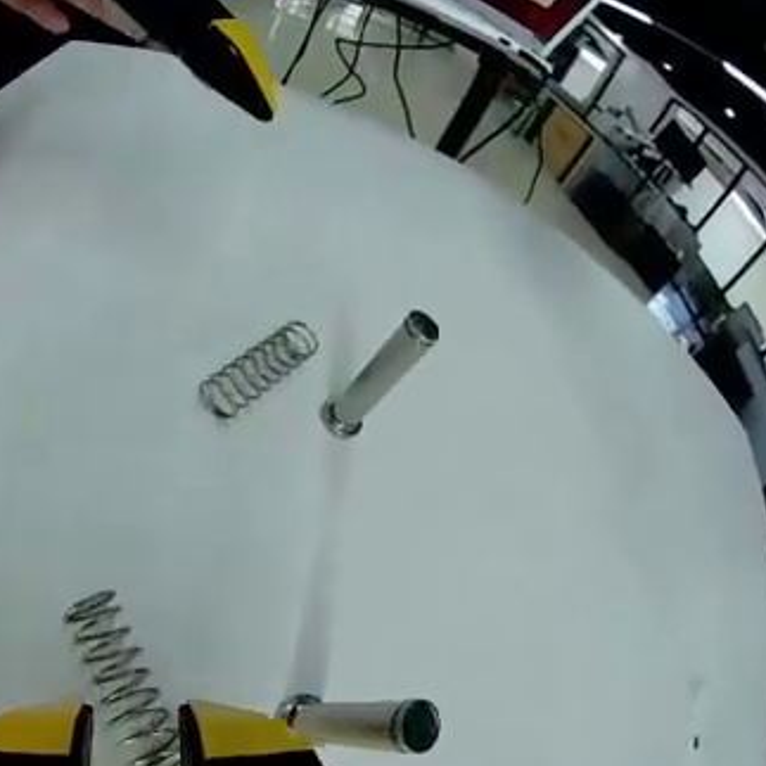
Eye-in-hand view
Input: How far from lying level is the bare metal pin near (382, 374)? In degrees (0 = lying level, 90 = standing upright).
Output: 80 degrees
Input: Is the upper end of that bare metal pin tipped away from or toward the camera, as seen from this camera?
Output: Toward
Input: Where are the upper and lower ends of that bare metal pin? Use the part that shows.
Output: (431, 317) and (330, 430)
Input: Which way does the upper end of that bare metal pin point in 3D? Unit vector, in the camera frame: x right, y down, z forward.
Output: (0.48, -0.49, -0.73)
